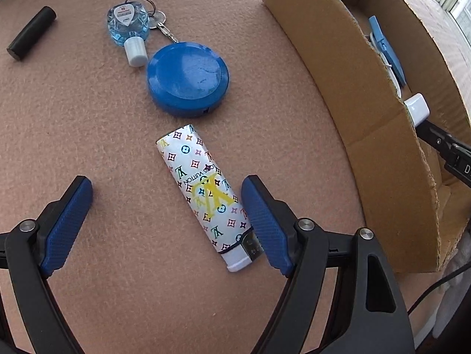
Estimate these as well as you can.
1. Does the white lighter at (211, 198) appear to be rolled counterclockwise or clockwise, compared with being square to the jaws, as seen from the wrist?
CCW.
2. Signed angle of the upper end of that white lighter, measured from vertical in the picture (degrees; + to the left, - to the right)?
29
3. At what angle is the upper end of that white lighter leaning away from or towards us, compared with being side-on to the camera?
4° towards.
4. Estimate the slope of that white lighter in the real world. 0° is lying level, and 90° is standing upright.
2°.
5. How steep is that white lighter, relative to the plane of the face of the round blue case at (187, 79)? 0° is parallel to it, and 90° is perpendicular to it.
0°.
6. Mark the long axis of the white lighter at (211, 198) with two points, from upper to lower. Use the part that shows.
(173, 131) and (248, 265)
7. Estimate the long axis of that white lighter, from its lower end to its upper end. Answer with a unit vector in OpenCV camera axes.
(-0.51, -0.86, -0.03)
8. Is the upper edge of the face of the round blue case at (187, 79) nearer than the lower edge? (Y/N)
N
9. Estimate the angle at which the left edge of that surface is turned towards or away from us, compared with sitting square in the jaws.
0°.
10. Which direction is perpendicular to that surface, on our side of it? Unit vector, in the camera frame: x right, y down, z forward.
(0.29, -0.13, -0.95)
